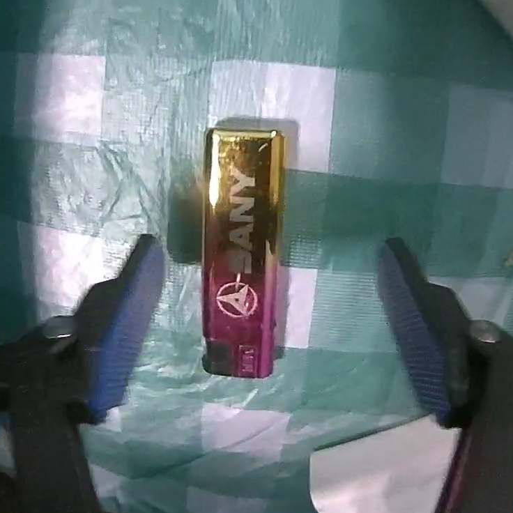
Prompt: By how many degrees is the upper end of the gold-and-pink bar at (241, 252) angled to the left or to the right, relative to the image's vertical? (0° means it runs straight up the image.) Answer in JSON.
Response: {"direction": "right", "degrees": 2}

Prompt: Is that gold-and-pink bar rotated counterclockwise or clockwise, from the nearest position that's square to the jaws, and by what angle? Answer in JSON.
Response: {"direction": "CW", "degrees": 3}

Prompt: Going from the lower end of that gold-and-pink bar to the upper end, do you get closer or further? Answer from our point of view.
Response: Closer.

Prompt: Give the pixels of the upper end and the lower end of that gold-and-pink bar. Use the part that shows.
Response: (247, 125) and (237, 378)

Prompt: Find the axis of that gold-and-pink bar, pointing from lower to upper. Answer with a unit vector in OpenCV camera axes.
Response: (0.05, -0.93, -0.36)

